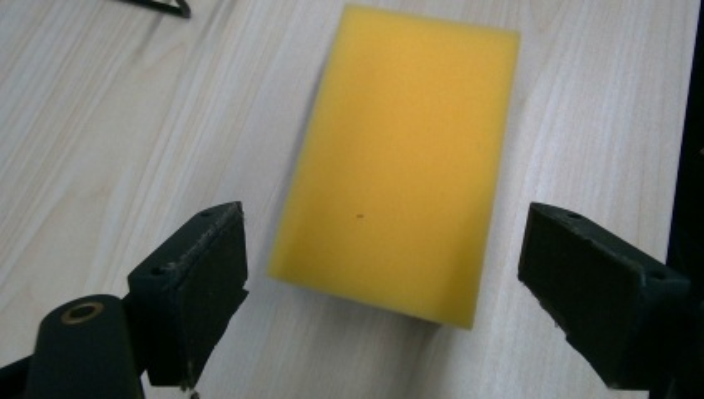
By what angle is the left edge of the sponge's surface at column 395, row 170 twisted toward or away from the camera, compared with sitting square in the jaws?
3° away

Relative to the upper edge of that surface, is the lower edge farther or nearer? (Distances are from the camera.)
nearer

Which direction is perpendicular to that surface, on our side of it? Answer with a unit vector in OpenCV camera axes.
[-0.05, -0.23, -0.97]

